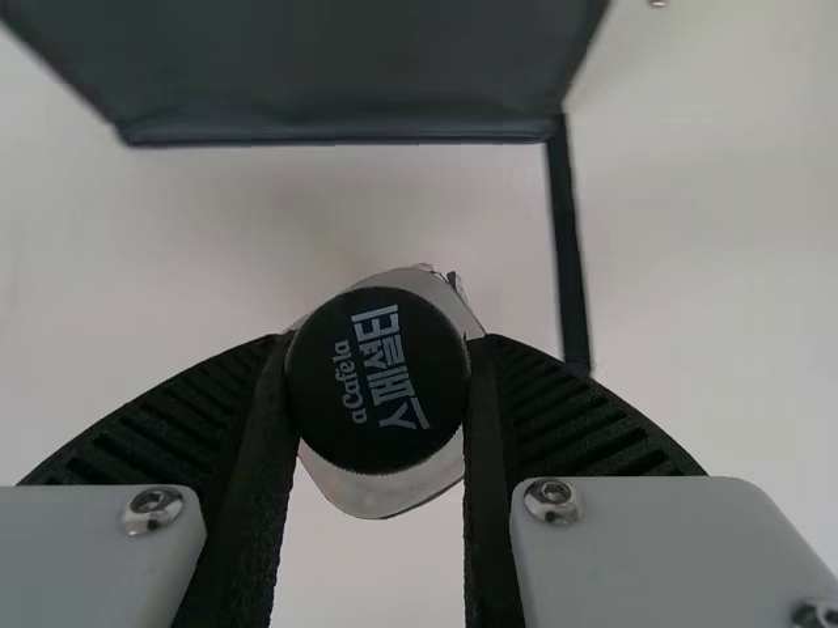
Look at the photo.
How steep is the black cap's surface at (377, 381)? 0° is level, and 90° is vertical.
12°.
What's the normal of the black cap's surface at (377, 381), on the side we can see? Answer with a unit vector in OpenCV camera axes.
[-0.06, -0.03, -1.00]
